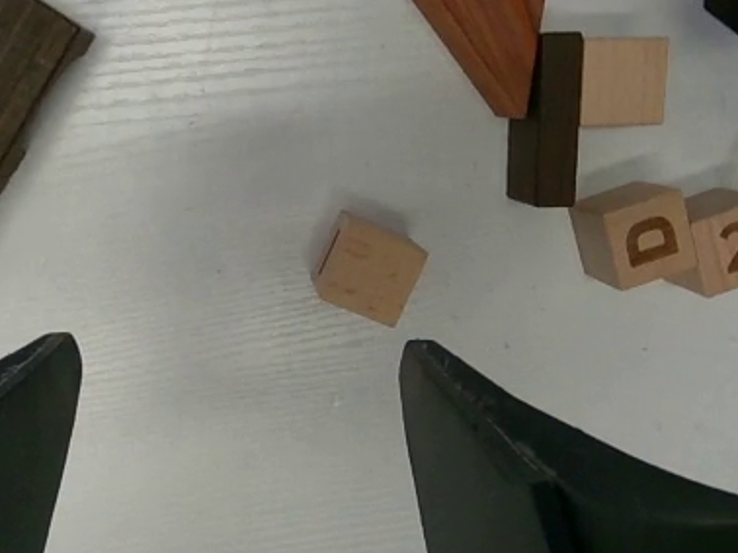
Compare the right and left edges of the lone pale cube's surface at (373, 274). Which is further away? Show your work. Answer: Normal (right, down, forward): x=0.18, y=0.21, z=-0.96
Result: the right edge
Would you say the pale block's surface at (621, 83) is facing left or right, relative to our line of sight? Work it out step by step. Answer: Normal (right, down, forward): x=0.16, y=0.21, z=-0.96
Result: right
